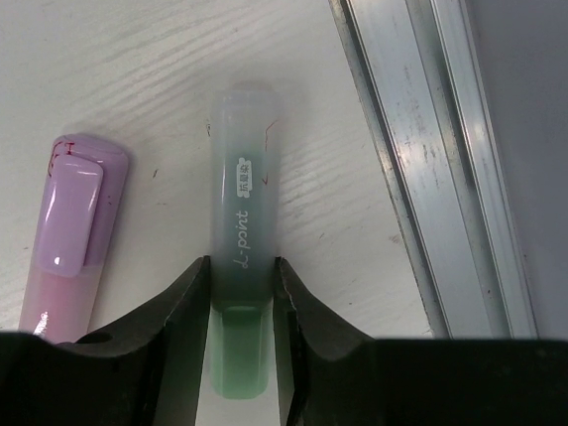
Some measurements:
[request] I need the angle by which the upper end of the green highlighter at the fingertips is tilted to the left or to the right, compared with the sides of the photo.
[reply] Right by 2°.
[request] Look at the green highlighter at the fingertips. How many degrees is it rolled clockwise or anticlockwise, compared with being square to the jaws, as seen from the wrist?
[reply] Clockwise by 3°.
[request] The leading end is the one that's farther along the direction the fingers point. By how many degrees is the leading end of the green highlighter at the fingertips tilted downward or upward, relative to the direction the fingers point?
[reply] Up by 51°.
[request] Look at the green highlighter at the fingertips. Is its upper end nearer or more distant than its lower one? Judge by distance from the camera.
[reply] Nearer.
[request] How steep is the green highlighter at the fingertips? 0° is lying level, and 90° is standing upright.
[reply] 7°.
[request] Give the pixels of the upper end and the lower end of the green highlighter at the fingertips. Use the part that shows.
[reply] (248, 90) and (236, 398)
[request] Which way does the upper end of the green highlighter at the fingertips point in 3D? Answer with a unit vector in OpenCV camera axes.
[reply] (0.06, -0.98, -0.17)
